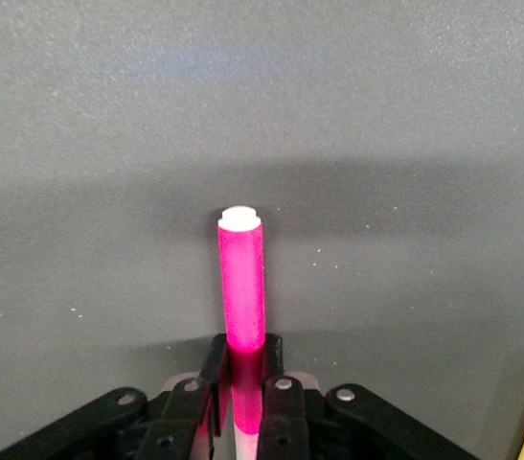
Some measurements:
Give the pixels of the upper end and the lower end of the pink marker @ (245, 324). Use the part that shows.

(241, 206) and (249, 459)

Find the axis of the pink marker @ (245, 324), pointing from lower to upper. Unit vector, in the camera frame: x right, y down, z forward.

(-0.01, -0.95, -0.32)

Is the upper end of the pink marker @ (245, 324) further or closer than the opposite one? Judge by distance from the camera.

Closer

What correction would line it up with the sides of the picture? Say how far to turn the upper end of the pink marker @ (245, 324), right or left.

Turn it right by 2 degrees

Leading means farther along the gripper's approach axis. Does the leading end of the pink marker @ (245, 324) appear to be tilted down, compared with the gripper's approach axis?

Yes

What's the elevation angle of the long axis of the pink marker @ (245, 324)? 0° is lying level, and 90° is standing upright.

2 degrees

